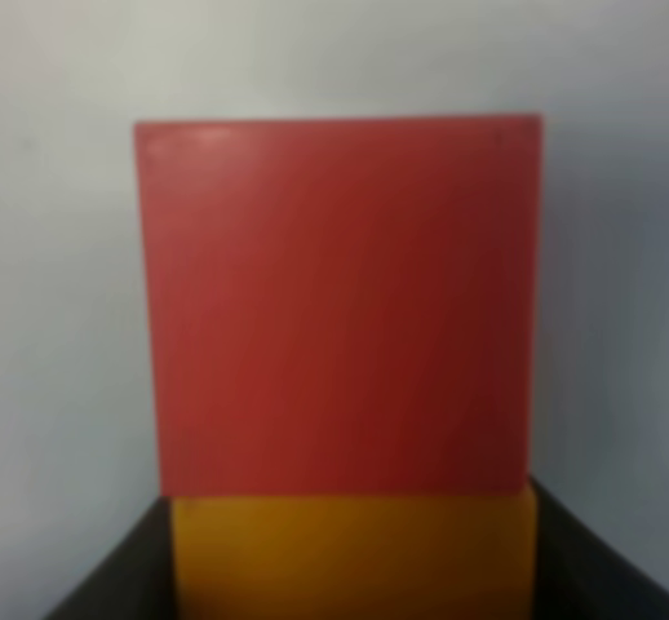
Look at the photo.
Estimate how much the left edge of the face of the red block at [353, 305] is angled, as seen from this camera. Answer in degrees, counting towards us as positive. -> 3
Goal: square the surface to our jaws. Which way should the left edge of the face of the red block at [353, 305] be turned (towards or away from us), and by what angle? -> Turn it towards us by 2°.
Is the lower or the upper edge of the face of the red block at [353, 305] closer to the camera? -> Upper.
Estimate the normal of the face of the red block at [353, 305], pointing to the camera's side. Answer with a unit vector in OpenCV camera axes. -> [0.03, 0.19, -0.98]
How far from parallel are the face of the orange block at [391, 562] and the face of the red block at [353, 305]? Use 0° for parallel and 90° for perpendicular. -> 4°.
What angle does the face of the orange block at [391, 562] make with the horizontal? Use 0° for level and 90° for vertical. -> 2°.
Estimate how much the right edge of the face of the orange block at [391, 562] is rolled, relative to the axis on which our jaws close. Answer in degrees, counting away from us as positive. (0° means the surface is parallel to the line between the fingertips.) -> -2
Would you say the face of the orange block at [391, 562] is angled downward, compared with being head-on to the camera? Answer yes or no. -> Yes.
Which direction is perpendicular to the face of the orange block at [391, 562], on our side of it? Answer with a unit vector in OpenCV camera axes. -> [0.03, 0.25, -0.97]
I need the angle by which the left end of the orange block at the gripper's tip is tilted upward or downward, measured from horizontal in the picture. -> Down by 1°.
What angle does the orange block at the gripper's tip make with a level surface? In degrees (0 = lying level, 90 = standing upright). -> 1°.
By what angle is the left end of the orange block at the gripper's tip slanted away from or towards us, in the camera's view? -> Towards by 1°.
